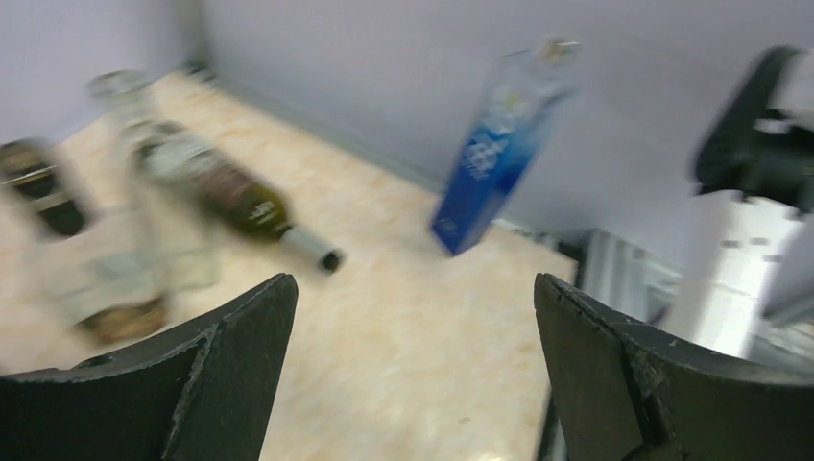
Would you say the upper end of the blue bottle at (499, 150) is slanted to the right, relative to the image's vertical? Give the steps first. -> Ends: upper (560, 35); lower (446, 251)
Result: yes
